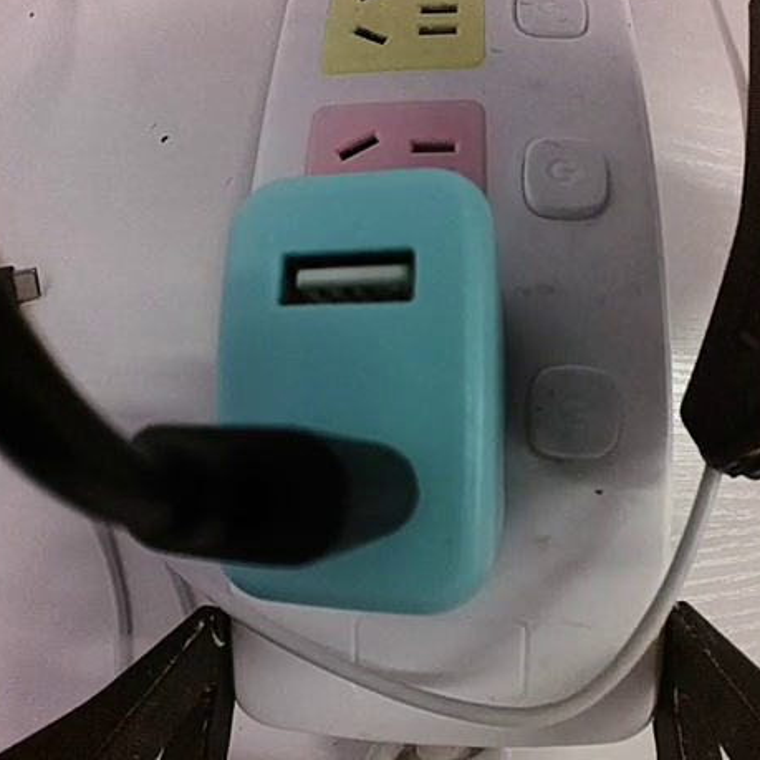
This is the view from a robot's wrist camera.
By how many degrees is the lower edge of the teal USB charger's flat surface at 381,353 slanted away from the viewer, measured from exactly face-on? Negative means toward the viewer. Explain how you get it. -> Normal (right, down, forward): (-0.16, -0.14, -0.98)
Result: -11
